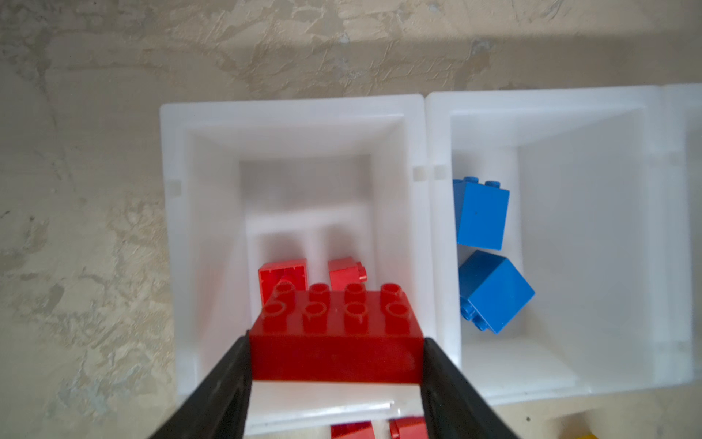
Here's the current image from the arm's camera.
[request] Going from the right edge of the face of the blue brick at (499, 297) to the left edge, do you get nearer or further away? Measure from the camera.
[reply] Nearer
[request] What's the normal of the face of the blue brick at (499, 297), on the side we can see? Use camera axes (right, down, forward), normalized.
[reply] x=0.12, y=0.03, z=-0.99
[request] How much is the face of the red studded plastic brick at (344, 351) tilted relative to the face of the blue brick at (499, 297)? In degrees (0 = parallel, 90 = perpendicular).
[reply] 8°
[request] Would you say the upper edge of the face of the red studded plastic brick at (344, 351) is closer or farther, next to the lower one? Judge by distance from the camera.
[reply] Closer
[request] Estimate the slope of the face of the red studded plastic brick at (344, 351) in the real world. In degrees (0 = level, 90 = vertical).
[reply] 7°
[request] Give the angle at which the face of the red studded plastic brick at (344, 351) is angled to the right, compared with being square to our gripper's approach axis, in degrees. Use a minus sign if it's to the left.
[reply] -3
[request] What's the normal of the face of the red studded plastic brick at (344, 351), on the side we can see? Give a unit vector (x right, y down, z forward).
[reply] x=0.01, y=0.12, z=-0.99
